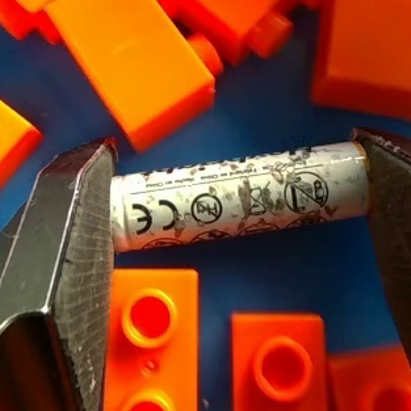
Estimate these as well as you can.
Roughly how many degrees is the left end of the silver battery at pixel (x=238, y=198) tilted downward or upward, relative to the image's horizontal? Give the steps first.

Ends: left (x=111, y=217); right (x=369, y=178)
Result: Downward by 9 deg

